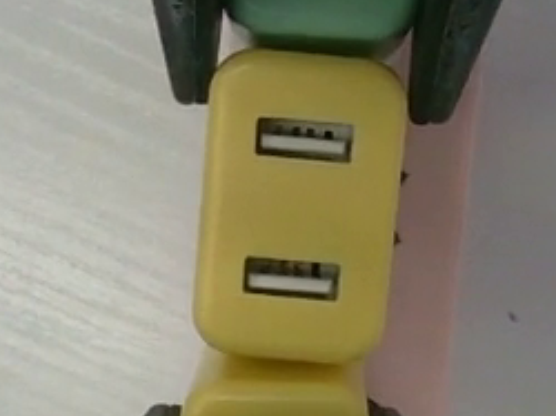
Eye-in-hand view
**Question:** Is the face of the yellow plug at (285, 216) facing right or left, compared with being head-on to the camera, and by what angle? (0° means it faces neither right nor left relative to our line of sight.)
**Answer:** 0 degrees

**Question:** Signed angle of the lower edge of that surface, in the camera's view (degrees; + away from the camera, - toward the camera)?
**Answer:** 4

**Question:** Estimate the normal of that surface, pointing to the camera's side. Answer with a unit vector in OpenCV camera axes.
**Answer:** x=-0.01, y=0.06, z=-1.00

